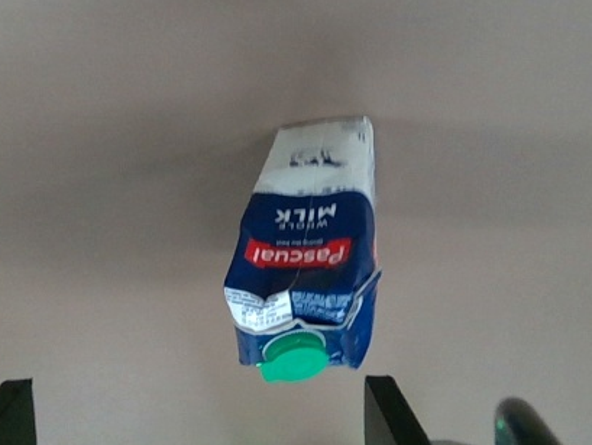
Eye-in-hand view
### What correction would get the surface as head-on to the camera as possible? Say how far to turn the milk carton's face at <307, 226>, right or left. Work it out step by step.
Normal (right, down, forward): x=-0.10, y=-0.81, z=-0.57
Result: Turn it right by 9°

